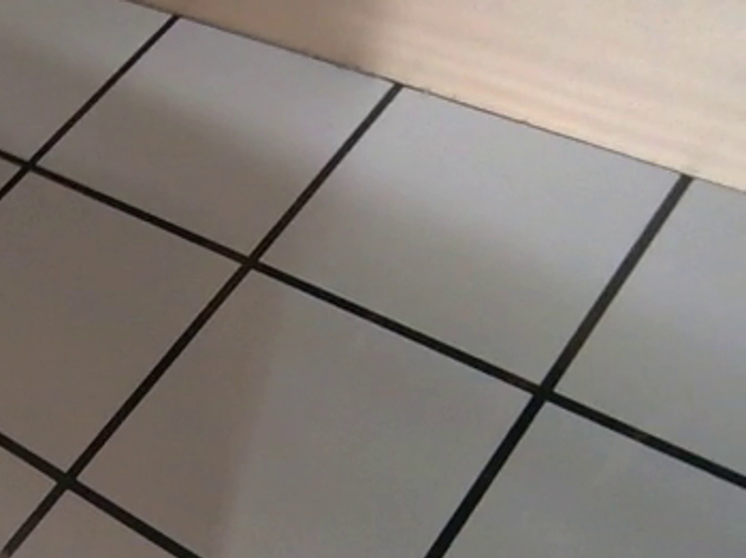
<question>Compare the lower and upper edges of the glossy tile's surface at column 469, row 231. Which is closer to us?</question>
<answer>lower</answer>
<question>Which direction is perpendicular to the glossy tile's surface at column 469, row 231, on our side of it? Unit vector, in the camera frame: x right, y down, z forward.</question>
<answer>[0.10, -0.66, -0.75]</answer>
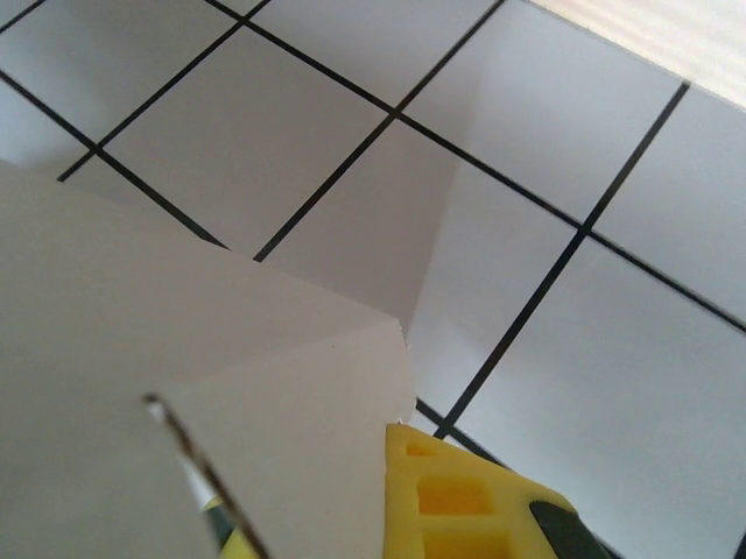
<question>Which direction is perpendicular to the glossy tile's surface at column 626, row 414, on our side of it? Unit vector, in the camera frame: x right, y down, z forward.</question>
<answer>[-0.03, -0.35, -0.94]</answer>
